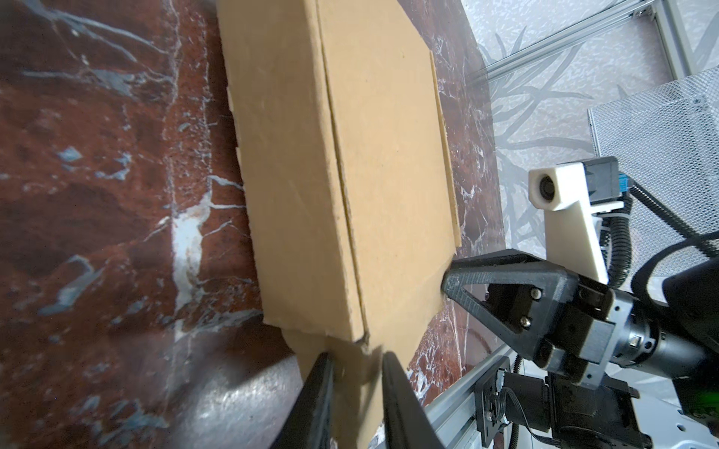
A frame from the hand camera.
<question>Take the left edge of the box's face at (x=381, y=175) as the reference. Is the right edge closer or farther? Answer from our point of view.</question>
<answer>farther</answer>
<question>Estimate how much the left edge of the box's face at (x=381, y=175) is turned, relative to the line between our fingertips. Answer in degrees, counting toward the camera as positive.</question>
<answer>56</answer>
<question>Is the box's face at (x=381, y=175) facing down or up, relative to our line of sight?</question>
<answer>up</answer>
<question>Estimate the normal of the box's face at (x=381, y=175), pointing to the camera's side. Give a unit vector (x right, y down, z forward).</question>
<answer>(0.84, -0.09, -0.54)</answer>
